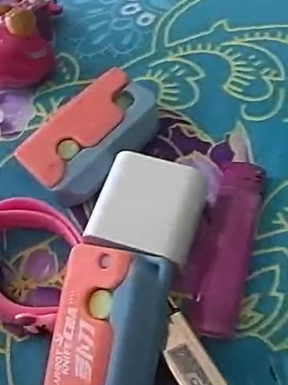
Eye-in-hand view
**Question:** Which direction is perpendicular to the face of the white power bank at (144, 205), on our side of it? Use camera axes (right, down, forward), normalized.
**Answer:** [-0.10, -0.45, -0.88]

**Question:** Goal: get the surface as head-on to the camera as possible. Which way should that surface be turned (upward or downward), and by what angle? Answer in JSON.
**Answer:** {"turn": "down", "degrees": 26}

